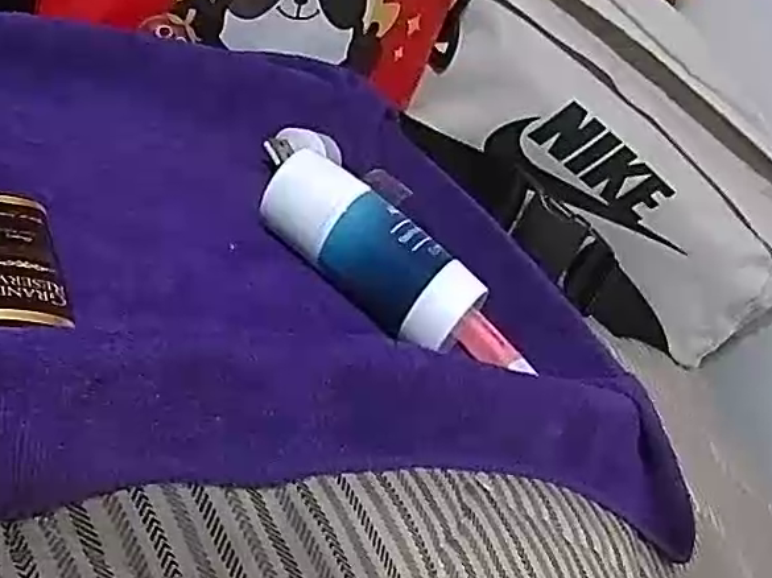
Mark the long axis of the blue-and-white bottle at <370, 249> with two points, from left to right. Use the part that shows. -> <273, 172> and <461, 333>
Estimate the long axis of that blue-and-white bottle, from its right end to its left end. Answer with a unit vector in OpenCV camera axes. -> [-0.75, -0.63, 0.20]
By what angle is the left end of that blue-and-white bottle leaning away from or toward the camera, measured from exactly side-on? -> 14 deg away
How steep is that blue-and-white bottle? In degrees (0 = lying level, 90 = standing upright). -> 2 deg
